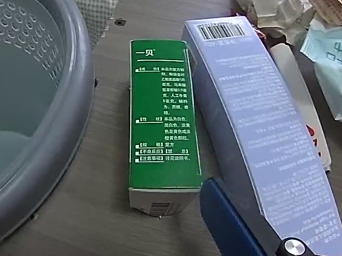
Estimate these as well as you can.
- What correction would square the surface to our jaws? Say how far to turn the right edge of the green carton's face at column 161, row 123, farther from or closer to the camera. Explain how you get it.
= Normal (right, down, forward): [0.15, -0.48, -0.86]
Line between the fingertips: [0.95, -0.01, 0.31]
Result: turn it 7 deg farther from the camera
